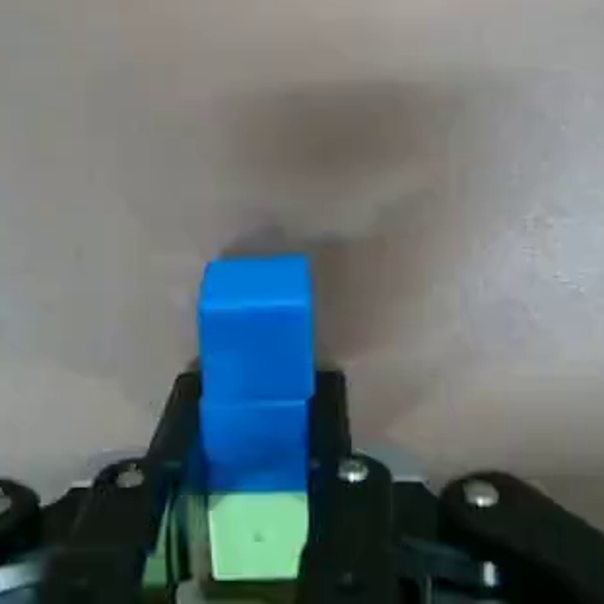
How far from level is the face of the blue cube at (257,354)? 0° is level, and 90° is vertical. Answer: 5 degrees
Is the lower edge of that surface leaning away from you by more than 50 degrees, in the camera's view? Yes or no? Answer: No
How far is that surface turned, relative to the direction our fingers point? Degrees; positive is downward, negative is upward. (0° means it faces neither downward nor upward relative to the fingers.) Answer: 5
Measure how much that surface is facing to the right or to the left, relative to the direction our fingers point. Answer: To the right by 4 degrees
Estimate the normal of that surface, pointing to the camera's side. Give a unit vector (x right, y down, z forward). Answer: (0.05, 0.40, -0.91)
